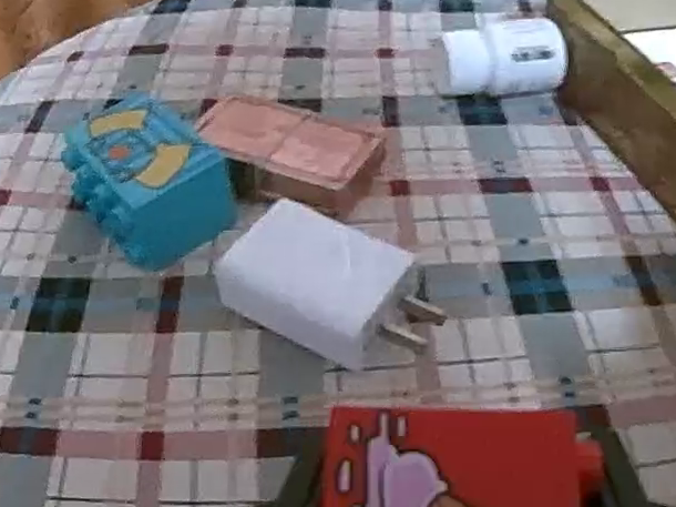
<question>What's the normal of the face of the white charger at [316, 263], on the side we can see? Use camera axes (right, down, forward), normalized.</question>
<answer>x=-0.01, y=-0.69, z=-0.73</answer>
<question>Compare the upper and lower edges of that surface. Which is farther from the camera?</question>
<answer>Upper.</answer>
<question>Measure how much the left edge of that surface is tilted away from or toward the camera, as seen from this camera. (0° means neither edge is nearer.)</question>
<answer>Away by 3°.</answer>
